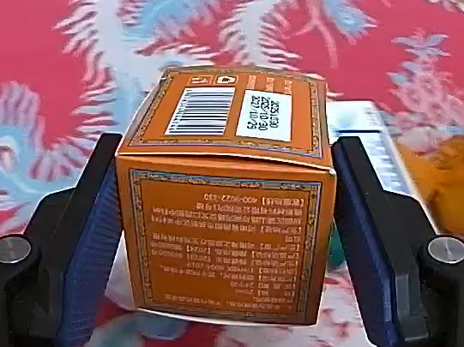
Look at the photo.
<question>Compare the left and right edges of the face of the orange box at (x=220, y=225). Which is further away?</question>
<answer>Left.</answer>
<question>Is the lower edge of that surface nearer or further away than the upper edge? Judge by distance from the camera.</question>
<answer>Further away.</answer>
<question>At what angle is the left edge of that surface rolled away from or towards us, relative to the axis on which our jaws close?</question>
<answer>Away by 6 degrees.</answer>
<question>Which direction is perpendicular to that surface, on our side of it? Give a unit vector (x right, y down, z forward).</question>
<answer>(-0.11, 0.50, -0.86)</answer>
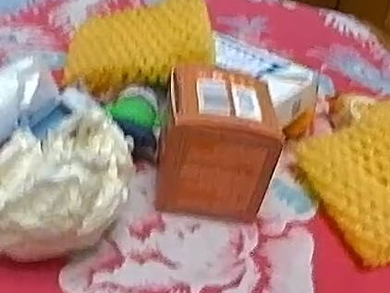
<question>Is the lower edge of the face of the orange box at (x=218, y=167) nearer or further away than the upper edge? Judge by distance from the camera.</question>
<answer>Further away.</answer>
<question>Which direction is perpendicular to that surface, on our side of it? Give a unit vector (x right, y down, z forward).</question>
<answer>(0.05, 0.60, -0.80)</answer>
